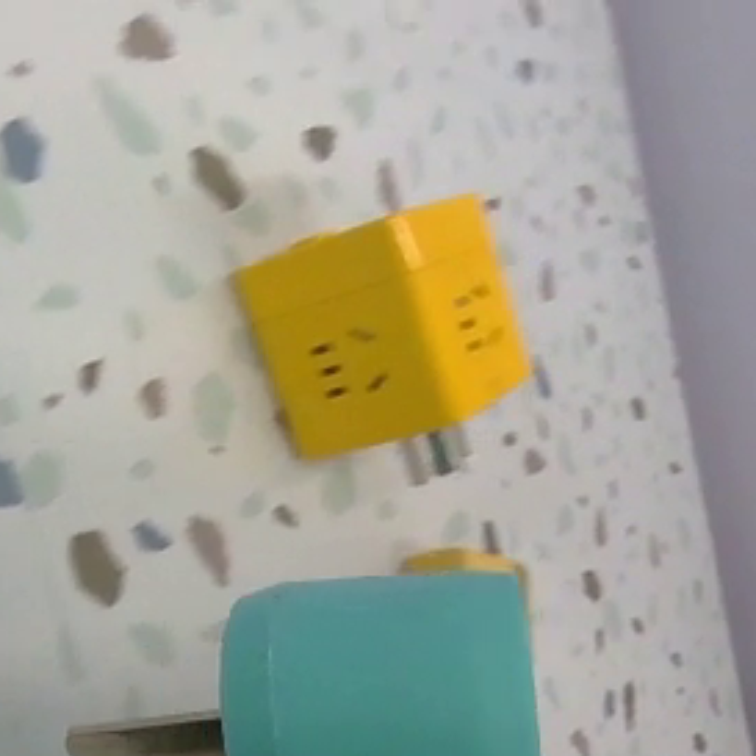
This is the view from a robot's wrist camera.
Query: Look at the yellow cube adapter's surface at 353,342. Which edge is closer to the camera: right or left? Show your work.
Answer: Normal (right, down, forward): (-0.47, 0.24, -0.85)
Result: right
